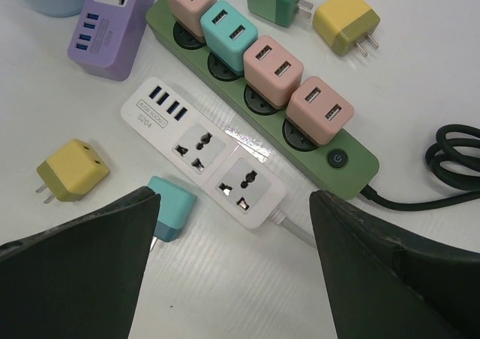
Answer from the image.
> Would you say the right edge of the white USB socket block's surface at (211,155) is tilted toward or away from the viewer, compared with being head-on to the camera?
Toward the viewer
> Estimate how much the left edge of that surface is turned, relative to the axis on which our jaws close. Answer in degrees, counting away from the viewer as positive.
5
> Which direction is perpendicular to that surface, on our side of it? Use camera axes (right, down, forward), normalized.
[-0.07, -0.13, -0.99]
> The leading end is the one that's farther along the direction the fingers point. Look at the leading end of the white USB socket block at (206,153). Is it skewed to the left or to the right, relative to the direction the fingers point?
To the left
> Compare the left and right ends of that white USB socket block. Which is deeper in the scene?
The left end
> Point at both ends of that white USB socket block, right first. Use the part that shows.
(271,213) and (137,90)
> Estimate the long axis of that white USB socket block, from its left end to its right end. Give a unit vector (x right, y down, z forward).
[0.73, 0.67, -0.14]
